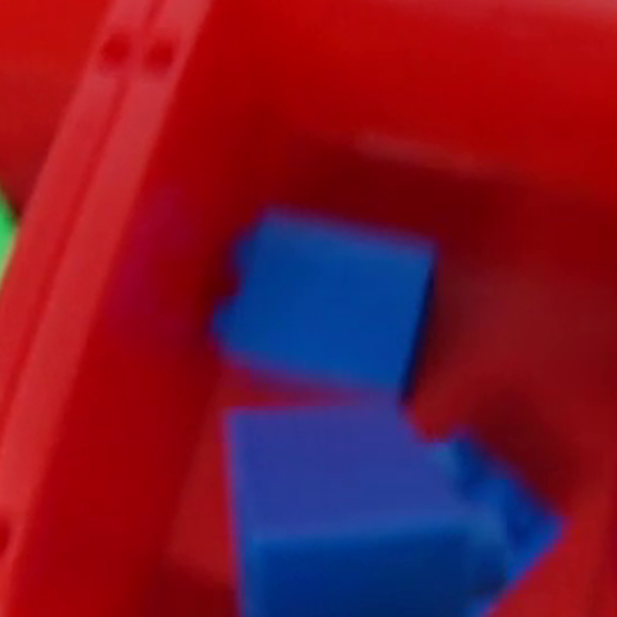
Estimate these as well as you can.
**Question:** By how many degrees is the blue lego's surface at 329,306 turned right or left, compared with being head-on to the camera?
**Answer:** left by 8°

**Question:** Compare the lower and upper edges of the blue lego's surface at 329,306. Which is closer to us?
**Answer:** lower

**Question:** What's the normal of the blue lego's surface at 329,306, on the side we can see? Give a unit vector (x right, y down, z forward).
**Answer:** x=-0.15, y=-0.24, z=-0.96

